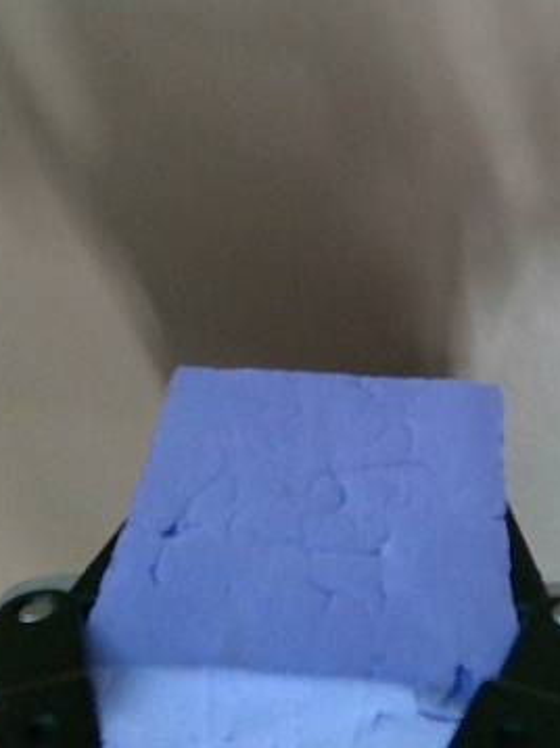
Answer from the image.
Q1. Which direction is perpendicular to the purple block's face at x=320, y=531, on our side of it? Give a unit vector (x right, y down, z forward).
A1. [-0.01, -0.72, -0.69]

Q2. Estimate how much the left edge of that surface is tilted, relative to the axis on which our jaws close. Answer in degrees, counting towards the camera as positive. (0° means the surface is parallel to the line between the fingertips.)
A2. 5

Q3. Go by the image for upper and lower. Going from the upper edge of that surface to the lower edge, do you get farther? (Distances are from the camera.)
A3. no

